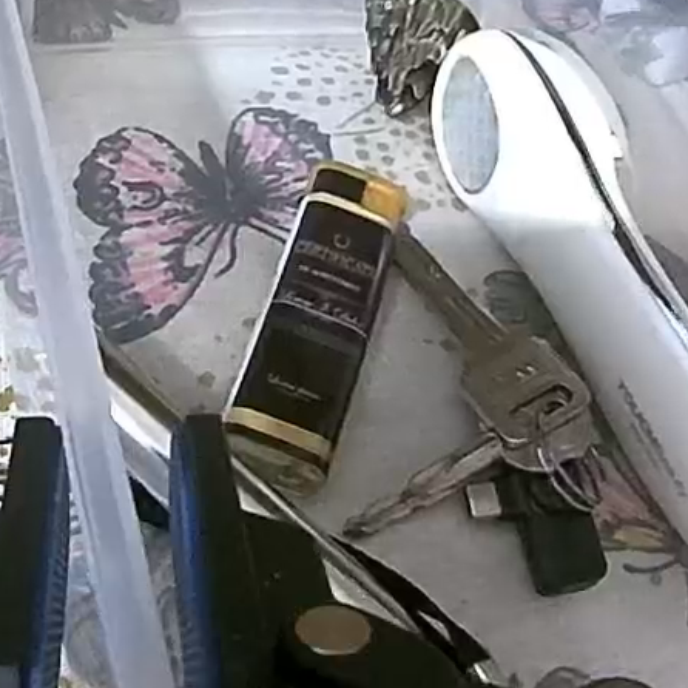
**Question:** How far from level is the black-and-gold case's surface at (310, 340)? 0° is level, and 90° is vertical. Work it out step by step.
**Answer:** Normal (right, down, forward): (0.32, -0.46, -0.83)
Up: (0.30, -0.53, -0.79)
Result: 5°

